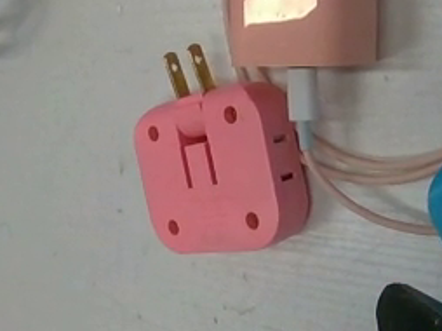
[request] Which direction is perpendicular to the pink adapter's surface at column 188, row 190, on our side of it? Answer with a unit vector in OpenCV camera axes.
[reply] [-0.67, 0.16, -0.72]
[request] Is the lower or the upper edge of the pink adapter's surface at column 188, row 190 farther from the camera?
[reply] Lower
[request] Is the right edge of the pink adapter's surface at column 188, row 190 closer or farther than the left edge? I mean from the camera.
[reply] Closer
